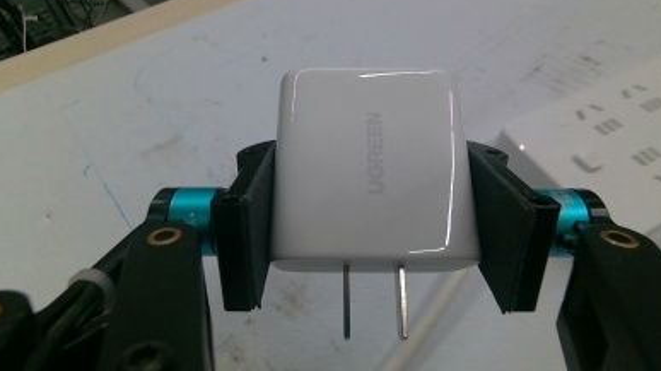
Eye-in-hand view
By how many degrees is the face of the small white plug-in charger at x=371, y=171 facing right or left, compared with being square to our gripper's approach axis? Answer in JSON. {"direction": "none", "degrees": 0}
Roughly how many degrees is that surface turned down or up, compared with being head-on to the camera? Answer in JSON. {"direction": "up", "degrees": 22}
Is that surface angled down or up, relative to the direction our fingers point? up
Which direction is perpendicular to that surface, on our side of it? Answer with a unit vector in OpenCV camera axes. [-0.02, -0.33, -0.94]
